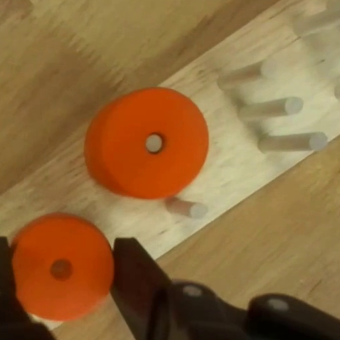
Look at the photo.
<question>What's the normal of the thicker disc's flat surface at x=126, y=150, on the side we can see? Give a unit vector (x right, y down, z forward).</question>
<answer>[0.32, 0.01, -0.95]</answer>
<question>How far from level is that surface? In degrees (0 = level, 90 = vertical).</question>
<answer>3°.</answer>
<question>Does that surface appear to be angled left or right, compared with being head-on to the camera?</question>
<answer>Right.</answer>
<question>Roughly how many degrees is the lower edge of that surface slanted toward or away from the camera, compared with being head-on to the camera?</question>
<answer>2° toward.</answer>
